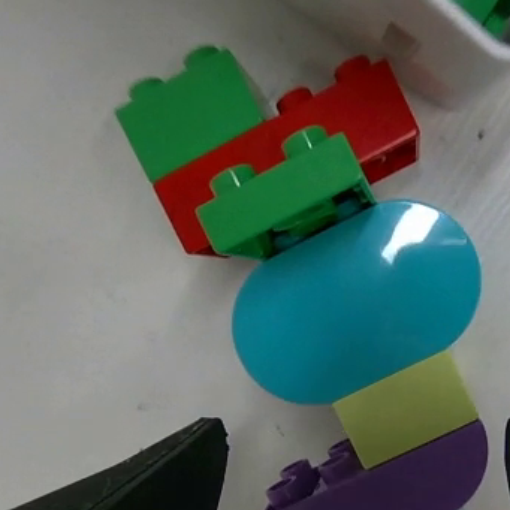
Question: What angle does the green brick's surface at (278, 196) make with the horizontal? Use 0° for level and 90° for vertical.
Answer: 1°

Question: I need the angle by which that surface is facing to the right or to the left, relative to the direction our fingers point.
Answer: right by 2°

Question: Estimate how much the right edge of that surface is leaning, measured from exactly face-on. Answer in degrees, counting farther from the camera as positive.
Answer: -8

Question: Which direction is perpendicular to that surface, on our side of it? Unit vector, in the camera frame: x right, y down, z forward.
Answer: [-0.19, 0.08, -0.98]

